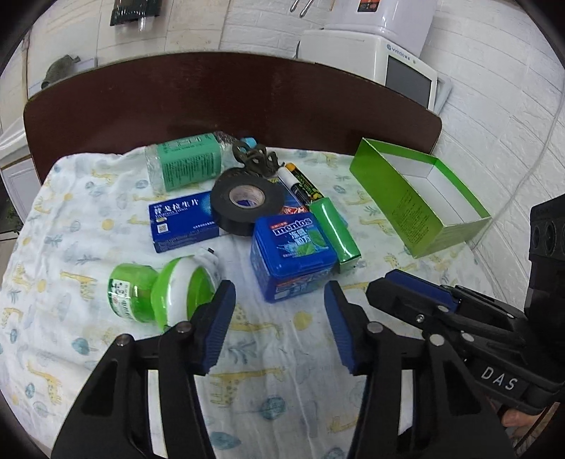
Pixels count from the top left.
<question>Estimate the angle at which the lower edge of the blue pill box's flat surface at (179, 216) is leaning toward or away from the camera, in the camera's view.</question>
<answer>44 degrees toward</answer>
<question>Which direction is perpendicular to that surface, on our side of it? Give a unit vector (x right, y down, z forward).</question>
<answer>[0.21, -0.64, -0.74]</answer>
